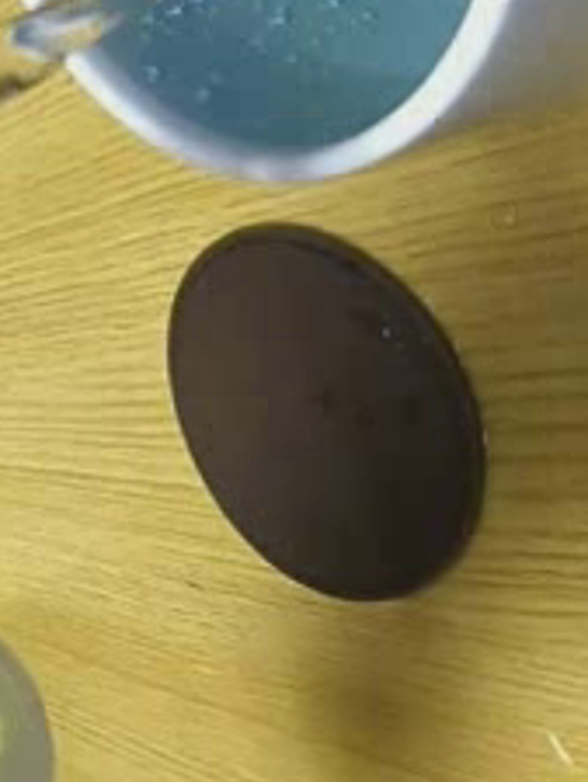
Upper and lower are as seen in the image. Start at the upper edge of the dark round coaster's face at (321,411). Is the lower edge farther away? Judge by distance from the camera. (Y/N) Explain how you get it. Normal (right, down, forward): [-0.66, 0.30, -0.69]
Result: Y
